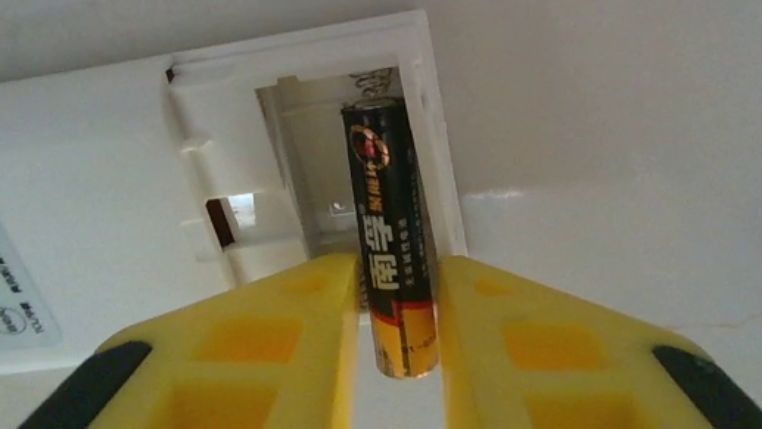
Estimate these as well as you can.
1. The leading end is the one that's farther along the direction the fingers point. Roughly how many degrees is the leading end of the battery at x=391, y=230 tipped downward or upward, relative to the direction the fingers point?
73 degrees upward
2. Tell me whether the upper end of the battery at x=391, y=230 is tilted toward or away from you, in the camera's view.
Toward me
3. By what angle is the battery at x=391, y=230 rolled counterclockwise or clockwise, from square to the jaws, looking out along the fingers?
7 degrees counterclockwise
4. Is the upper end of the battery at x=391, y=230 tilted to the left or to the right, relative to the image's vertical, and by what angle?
7 degrees to the left
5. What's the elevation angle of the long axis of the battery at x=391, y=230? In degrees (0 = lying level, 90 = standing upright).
13 degrees
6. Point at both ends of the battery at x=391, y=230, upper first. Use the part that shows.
x=374, y=98 and x=410, y=377
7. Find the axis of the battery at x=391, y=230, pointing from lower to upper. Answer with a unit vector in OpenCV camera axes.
(-0.12, -0.91, -0.39)
